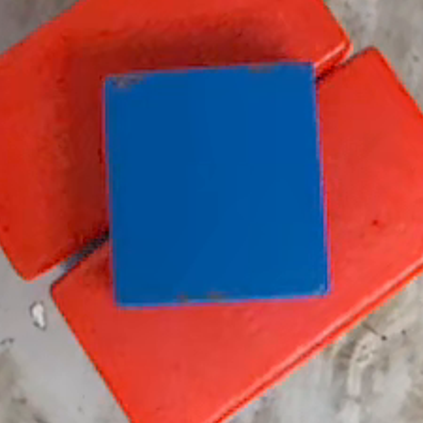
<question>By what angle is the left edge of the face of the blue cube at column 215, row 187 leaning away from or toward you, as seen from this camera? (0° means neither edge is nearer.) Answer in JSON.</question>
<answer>{"direction": "away", "degrees": 1}</answer>
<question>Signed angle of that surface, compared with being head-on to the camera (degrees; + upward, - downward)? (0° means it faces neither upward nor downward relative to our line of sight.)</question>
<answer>1</answer>
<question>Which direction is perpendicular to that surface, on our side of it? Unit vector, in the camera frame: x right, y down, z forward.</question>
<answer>(-0.02, 0.00, -1.00)</answer>
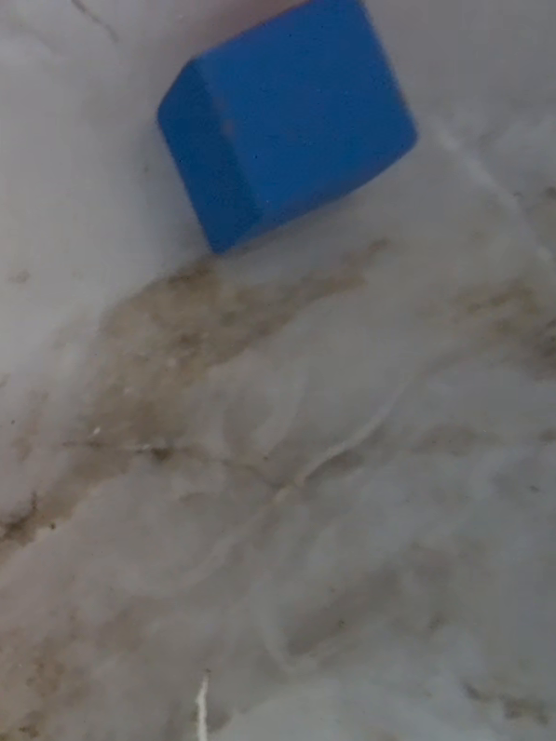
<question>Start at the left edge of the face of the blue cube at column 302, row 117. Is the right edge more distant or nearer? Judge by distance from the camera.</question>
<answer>More distant.</answer>
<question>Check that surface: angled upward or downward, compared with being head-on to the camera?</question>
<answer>Up.</answer>
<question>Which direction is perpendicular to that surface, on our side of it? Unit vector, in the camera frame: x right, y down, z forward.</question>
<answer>(0.49, -0.21, -0.84)</answer>
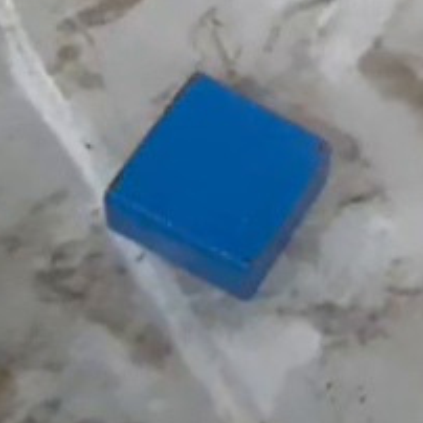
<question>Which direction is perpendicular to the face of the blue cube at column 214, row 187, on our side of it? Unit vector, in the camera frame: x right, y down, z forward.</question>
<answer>(-0.04, -0.39, -0.92)</answer>
